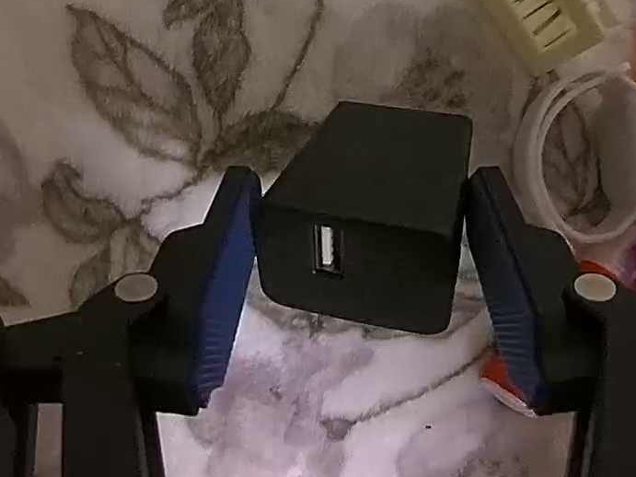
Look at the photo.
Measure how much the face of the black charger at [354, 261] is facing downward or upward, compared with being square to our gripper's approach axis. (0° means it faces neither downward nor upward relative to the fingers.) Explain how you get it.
Normal (right, down, forward): (-0.33, 0.64, -0.70)
Fingers: (0.05, -0.58, 0.81)
Result: 6° downward
